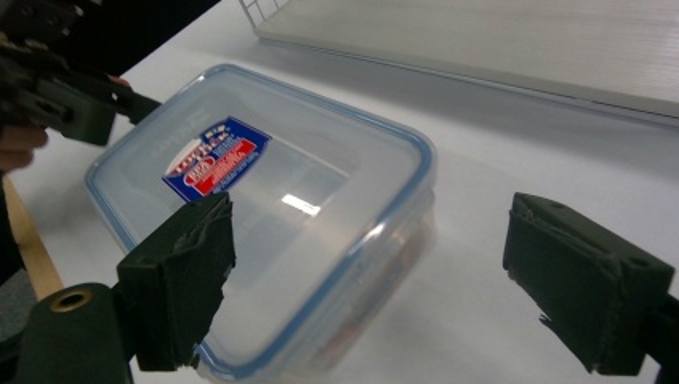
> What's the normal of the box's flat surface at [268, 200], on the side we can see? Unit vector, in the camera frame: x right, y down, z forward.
x=-0.30, y=-0.55, z=-0.78
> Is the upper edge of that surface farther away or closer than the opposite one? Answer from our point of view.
Farther away
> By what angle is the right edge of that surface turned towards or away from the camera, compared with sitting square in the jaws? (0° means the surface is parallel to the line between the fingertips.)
18 degrees towards
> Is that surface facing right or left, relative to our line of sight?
Left
